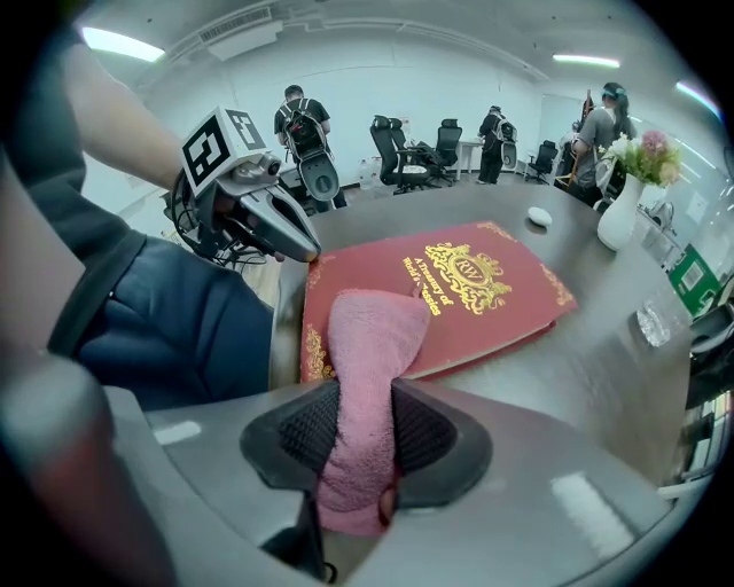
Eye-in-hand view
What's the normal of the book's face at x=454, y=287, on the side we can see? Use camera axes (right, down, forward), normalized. [-0.15, -0.66, -0.74]
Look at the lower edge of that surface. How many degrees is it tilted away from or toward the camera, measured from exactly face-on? toward by 44°
